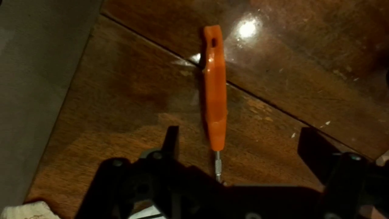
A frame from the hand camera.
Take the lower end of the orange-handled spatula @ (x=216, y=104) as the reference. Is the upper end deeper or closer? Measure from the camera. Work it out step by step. Ends: upper (x=214, y=25); lower (x=217, y=182)
Axis, lower to upper (right, down, forward): x=-0.06, y=-0.92, z=-0.40
Result: Closer
